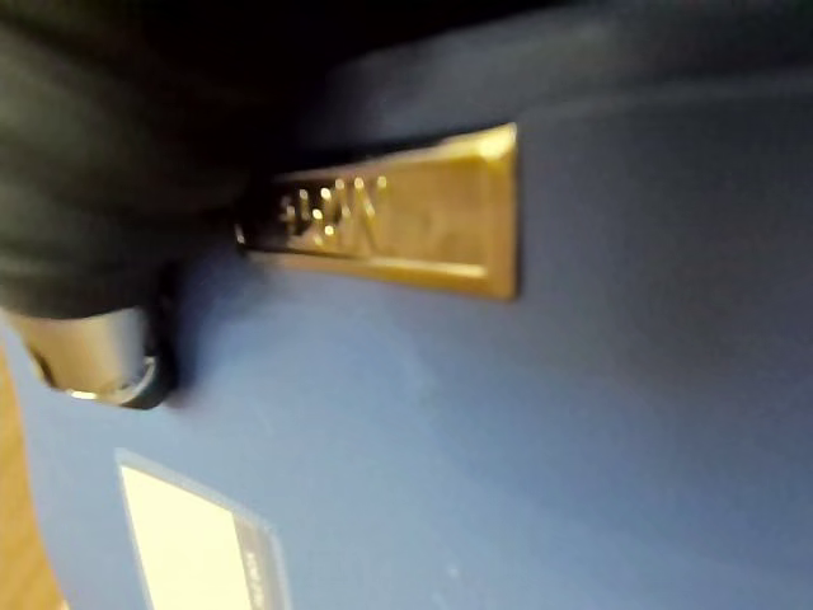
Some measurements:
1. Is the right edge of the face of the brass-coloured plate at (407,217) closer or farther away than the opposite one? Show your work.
Normal (right, down, forward): (-0.45, 0.21, -0.87)
Result: Closer.
